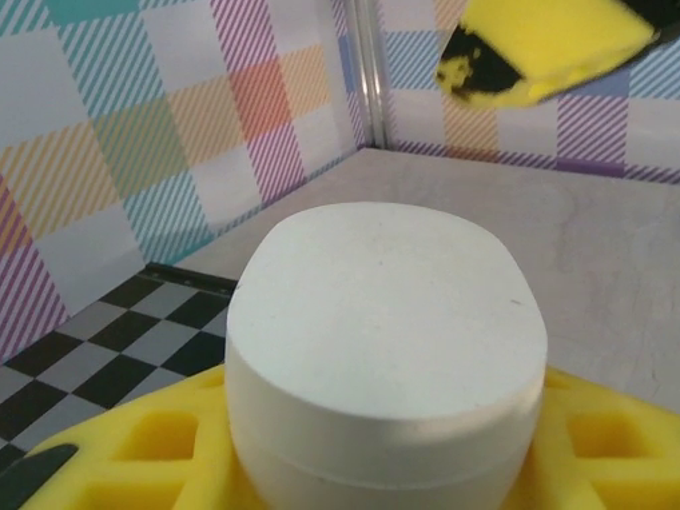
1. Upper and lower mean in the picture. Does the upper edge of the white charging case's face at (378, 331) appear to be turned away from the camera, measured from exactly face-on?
Yes.
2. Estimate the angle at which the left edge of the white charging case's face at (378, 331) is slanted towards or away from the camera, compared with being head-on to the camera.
5° towards.
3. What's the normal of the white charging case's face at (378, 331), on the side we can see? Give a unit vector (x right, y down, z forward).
[0.02, -0.85, -0.52]
